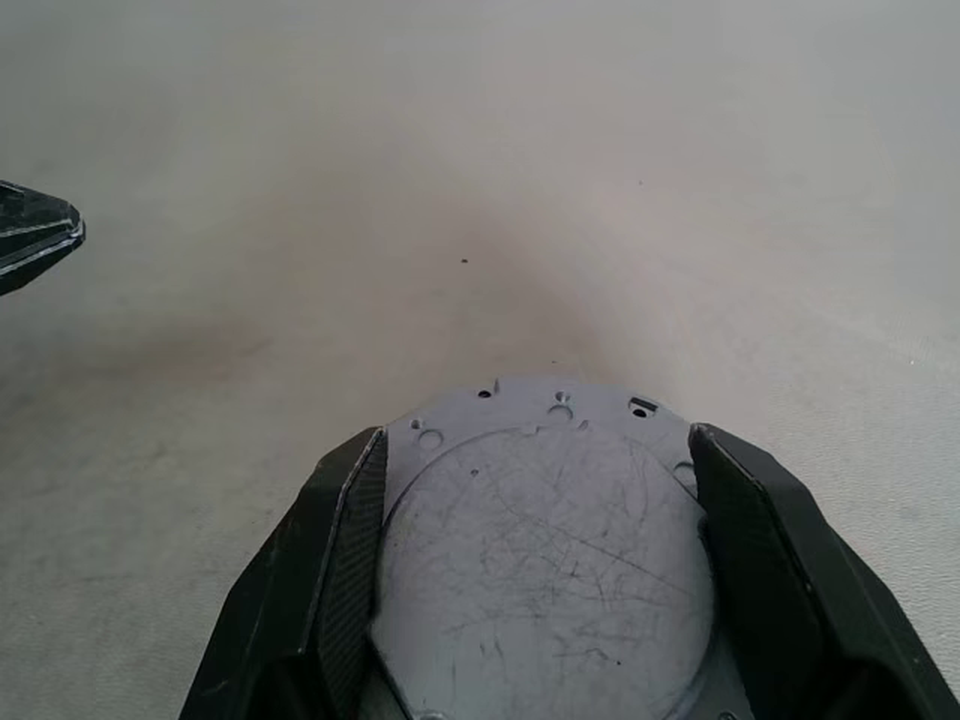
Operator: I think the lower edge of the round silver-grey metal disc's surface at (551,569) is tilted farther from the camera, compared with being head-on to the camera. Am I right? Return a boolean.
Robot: false
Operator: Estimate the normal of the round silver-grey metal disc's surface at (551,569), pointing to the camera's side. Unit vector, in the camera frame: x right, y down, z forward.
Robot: x=-0.02, y=-0.70, z=-0.71
